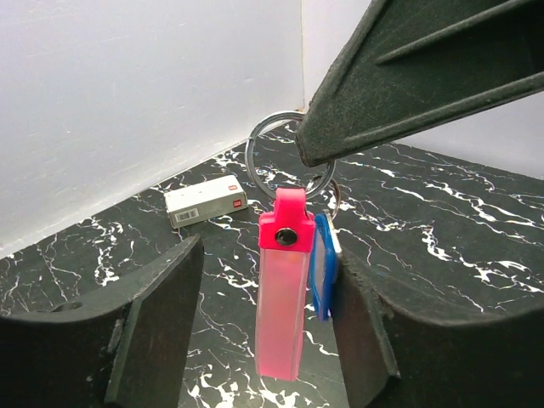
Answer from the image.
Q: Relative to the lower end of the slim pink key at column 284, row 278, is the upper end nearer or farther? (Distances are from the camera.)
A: nearer
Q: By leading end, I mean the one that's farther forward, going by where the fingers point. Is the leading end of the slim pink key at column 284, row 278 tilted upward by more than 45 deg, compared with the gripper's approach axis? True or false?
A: true
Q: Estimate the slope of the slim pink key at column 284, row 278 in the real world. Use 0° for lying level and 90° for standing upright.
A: 74 deg
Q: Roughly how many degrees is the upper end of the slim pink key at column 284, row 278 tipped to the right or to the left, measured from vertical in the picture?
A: 4 deg right
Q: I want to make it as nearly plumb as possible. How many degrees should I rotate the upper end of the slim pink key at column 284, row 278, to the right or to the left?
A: turn it 9 deg left
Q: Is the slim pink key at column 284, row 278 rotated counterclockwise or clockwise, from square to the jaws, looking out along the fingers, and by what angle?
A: 3 deg CW
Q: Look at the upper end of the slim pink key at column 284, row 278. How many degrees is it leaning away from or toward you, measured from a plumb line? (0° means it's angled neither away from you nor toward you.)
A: 14 deg away
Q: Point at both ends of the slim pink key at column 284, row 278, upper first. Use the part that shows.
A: column 290, row 188 and column 276, row 378
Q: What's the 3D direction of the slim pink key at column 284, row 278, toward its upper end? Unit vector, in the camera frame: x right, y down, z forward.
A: (0.05, -0.94, -0.35)
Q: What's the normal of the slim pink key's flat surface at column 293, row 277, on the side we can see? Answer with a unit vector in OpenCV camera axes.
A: (-0.10, 0.34, -0.93)
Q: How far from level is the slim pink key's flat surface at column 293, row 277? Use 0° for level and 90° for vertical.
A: 75 deg
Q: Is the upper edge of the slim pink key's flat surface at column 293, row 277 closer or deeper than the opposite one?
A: closer
